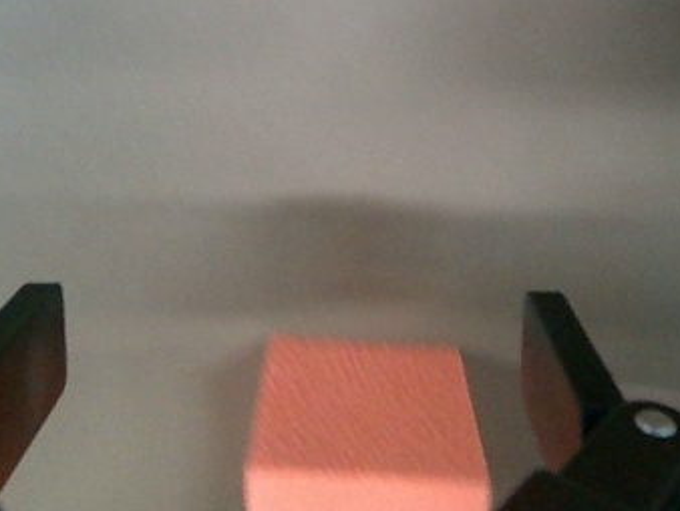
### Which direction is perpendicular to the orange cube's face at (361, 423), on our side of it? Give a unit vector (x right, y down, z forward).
[0.05, -0.88, -0.46]

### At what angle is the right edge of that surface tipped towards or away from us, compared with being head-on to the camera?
6 degrees away

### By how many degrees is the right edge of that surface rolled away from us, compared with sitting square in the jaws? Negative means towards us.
4

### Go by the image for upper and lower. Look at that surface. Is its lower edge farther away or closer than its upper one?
closer

